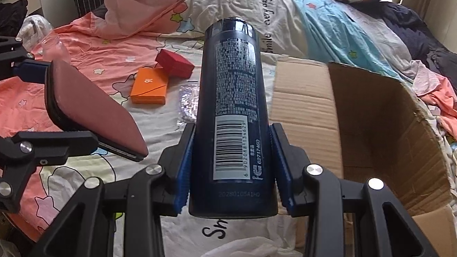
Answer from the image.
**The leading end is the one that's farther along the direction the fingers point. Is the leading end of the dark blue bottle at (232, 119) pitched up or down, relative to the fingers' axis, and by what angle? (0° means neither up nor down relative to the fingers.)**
35° up

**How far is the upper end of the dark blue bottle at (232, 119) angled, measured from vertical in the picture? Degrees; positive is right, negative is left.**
-2

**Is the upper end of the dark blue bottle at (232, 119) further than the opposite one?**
yes

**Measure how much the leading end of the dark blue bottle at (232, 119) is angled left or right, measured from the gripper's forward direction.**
3° left

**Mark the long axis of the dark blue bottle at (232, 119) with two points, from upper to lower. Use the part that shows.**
(228, 17) and (237, 220)

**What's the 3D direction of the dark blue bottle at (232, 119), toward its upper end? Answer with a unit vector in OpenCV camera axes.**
[-0.03, -0.90, 0.44]

